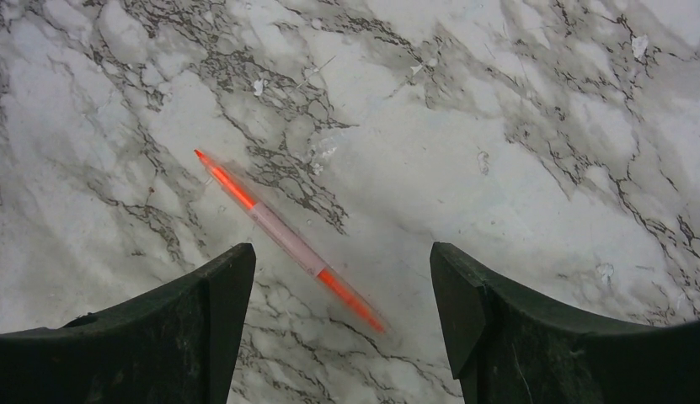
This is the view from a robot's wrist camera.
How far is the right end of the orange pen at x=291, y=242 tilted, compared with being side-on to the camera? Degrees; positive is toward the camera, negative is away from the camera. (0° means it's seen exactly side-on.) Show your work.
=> Ends: right x=384, y=330; left x=194, y=150
Axis, left to right (right, down, forward): [0.72, 0.69, -0.02]
Result: 4
